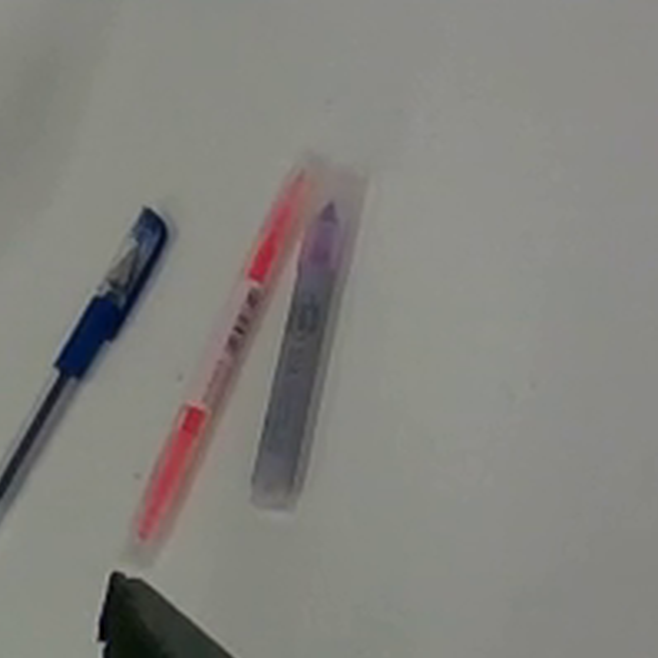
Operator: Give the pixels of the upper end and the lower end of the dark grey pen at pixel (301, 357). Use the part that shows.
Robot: (332, 202) and (270, 508)
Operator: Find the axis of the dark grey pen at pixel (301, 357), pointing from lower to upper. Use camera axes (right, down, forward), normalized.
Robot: [0.15, -0.86, 0.49]
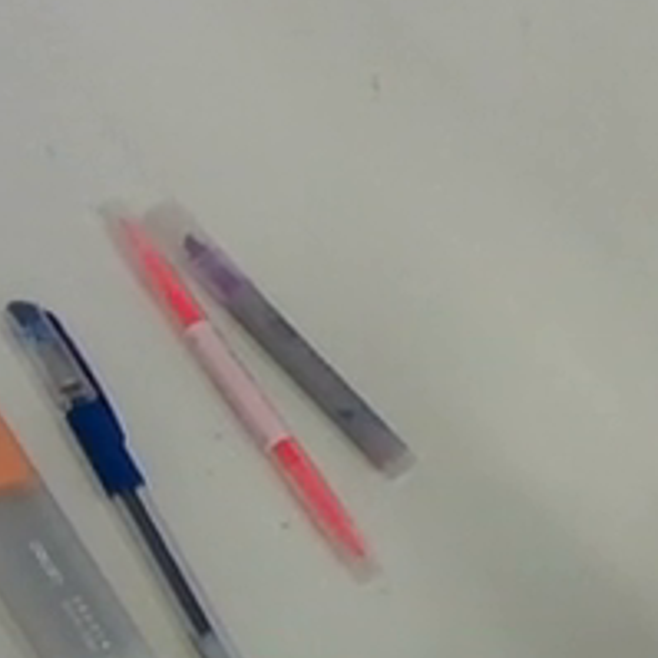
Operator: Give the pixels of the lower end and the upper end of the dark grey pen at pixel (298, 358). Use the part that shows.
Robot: (404, 470) and (184, 238)
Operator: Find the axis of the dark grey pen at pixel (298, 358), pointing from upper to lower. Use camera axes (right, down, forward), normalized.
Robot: [0.64, 0.72, -0.29]
